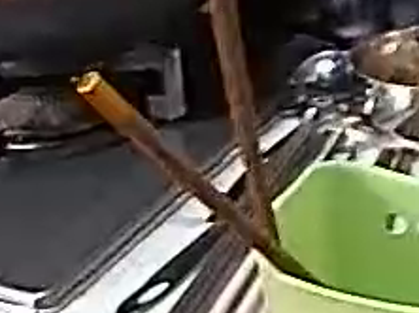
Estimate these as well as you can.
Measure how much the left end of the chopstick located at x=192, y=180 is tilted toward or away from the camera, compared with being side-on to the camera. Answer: toward by 39°
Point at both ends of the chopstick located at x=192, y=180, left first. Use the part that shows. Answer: x=77, y=77 and x=310, y=279
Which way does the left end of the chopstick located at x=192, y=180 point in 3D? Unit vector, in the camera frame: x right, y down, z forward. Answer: (-0.59, -0.52, -0.62)
